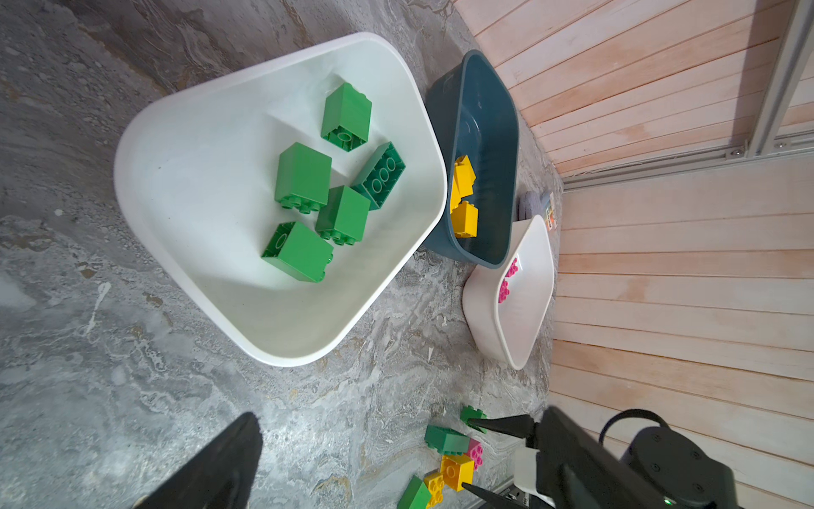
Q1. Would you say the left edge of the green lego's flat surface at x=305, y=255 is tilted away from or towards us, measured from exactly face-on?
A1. Towards

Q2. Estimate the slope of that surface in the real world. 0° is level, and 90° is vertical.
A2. 1°

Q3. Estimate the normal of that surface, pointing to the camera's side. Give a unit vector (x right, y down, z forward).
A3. x=0.73, y=0.00, z=-0.68

